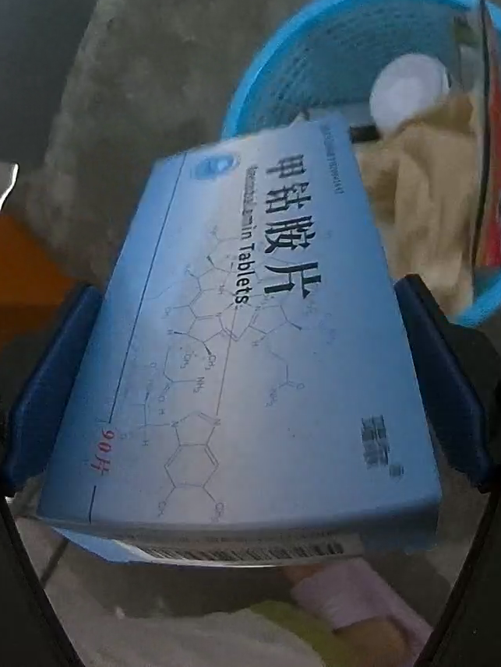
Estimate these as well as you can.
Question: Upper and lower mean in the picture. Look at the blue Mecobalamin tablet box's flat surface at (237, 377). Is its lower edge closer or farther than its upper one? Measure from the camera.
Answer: Closer

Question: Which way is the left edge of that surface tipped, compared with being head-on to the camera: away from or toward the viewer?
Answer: Away

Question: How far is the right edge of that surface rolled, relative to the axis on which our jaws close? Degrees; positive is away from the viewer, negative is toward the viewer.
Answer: -13

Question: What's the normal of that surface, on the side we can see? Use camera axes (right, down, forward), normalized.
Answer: x=-0.22, y=-0.62, z=-0.75

